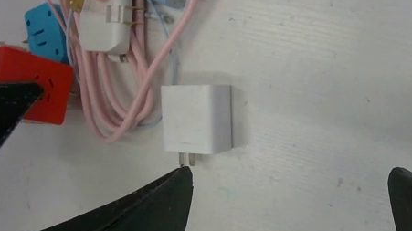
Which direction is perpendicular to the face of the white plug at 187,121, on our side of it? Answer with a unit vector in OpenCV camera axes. [-0.59, 0.06, -0.81]
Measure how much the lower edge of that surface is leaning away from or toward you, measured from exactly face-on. Away from me by 5 degrees
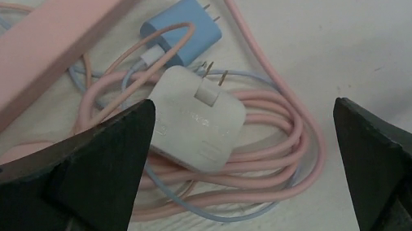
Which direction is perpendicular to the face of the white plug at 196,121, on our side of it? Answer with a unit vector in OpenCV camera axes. [0.33, -0.19, -0.92]
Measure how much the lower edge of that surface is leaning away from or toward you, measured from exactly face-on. Toward me by 10 degrees
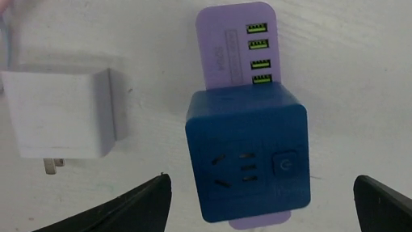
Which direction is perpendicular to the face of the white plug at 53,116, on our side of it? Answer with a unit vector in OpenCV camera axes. [-0.03, 0.28, -0.96]
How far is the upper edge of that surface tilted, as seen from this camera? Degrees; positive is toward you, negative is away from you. 18
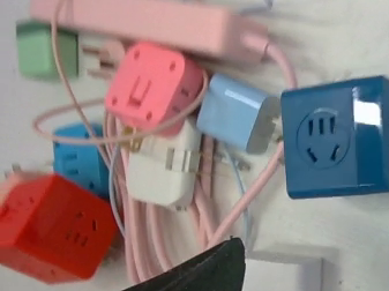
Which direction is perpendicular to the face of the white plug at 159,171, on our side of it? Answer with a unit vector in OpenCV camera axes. [-0.70, -0.10, -0.70]
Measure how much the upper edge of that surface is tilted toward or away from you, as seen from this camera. Away from me by 4 degrees
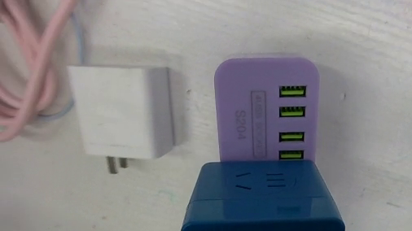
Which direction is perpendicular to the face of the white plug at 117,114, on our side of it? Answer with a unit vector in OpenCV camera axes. [-0.32, 0.17, -0.93]
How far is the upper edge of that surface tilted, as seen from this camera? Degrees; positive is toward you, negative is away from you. 13
